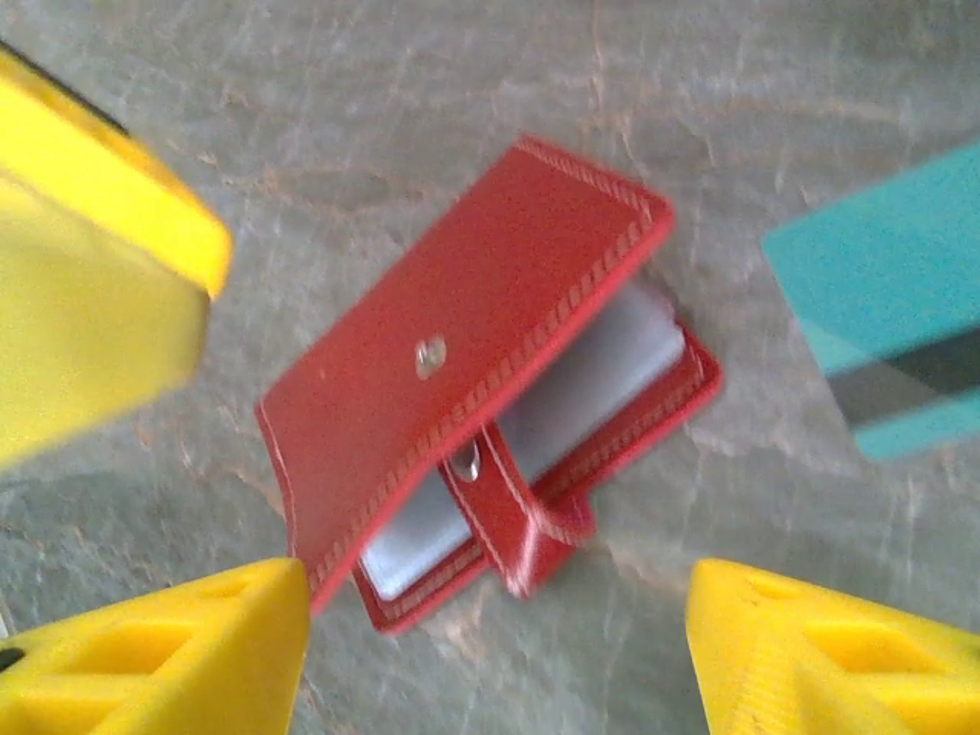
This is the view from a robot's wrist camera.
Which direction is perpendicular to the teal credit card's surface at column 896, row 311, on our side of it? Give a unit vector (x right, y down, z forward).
[-0.44, -0.25, -0.86]

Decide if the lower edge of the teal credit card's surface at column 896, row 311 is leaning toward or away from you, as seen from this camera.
Toward.

